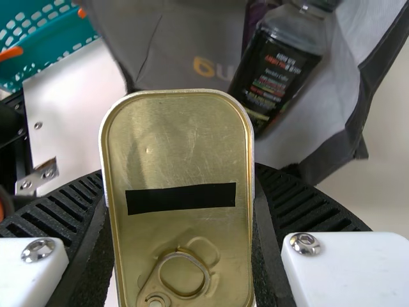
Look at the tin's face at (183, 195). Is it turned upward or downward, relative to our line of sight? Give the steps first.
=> Normal (right, down, forward): (0.09, 0.07, -0.99)
Result: downward
